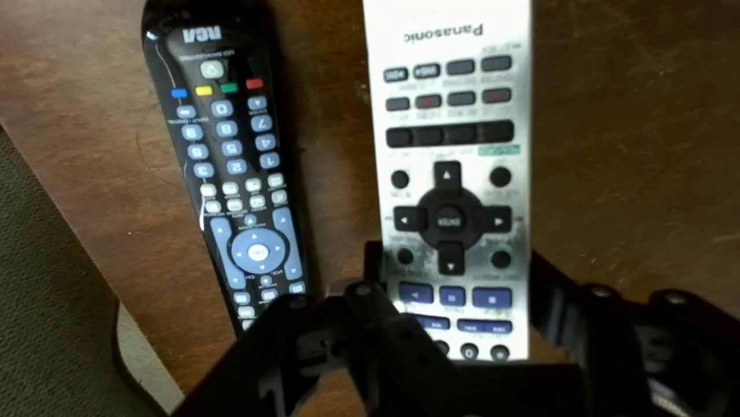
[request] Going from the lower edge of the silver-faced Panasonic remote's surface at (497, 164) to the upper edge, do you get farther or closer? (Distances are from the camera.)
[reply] Closer.
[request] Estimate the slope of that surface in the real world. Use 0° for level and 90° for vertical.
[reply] 27 degrees.
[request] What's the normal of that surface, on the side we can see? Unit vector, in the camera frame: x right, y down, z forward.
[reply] (-0.29, 0.28, -0.91)
